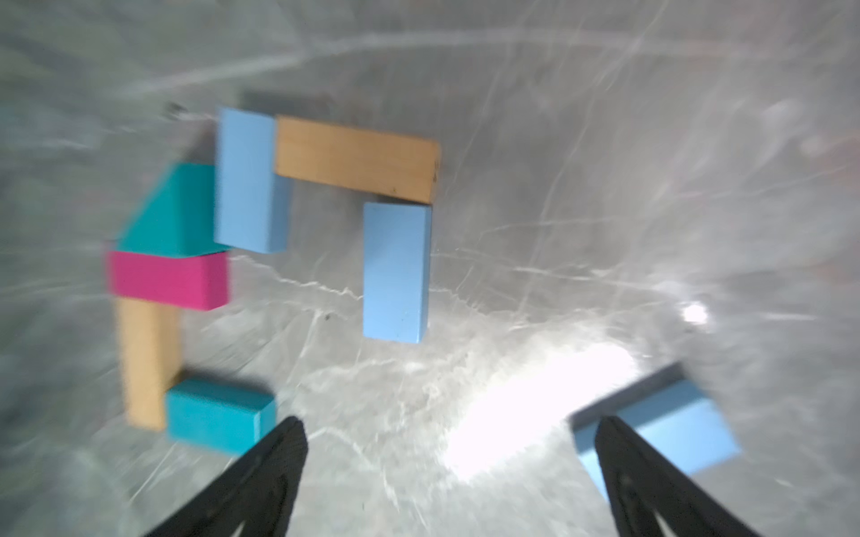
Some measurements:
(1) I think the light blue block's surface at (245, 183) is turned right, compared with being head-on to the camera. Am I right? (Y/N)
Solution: N
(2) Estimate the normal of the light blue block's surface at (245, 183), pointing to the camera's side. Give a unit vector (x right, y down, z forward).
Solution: x=-0.12, y=0.20, z=-0.97
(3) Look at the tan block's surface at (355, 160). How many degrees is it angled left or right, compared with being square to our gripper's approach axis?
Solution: Left by 8 deg.
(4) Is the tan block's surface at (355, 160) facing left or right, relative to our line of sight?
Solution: Left.
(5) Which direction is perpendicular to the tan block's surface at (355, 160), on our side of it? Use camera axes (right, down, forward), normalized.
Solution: x=-0.16, y=0.17, z=-0.97
